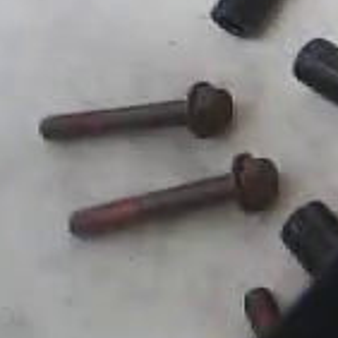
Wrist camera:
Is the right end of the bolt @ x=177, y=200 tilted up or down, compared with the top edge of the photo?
Up.
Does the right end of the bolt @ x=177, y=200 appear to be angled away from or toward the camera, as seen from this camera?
Toward.
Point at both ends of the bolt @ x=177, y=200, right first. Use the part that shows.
x=278, y=175 and x=70, y=226
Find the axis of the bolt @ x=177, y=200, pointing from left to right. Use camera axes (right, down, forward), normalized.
[0.85, -0.19, -0.49]
